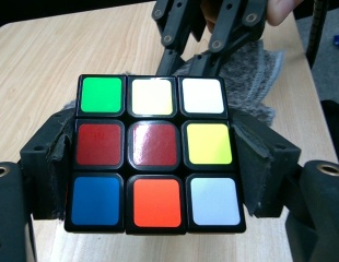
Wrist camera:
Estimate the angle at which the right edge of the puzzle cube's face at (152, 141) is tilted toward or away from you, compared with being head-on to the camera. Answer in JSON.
{"direction": "away", "degrees": 4}
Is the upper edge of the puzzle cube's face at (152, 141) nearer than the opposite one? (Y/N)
N
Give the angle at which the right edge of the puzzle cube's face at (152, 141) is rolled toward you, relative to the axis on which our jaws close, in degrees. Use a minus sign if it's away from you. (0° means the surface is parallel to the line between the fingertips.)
1
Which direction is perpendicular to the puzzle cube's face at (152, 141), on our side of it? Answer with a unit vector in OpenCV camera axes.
[0.12, -0.41, -0.90]
